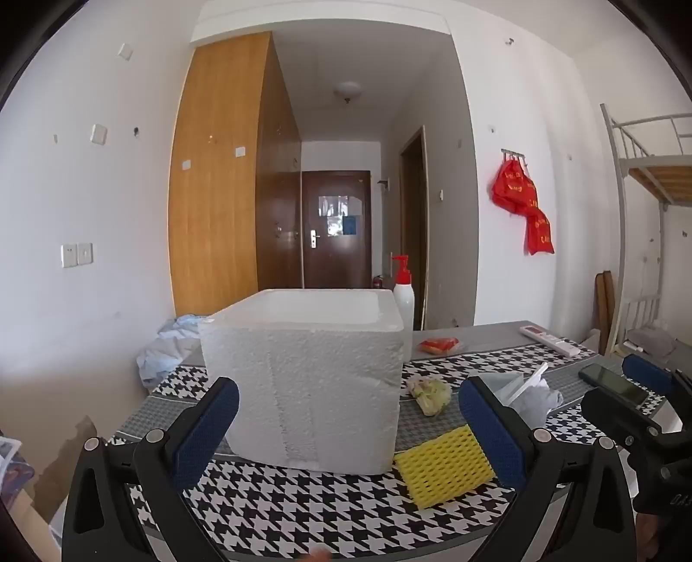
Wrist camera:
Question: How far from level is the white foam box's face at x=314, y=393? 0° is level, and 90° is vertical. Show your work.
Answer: Normal (right, down, forward): x=-0.09, y=0.15, z=-0.99
Up: x=-0.02, y=-0.99, z=-0.15
Result: 90°.

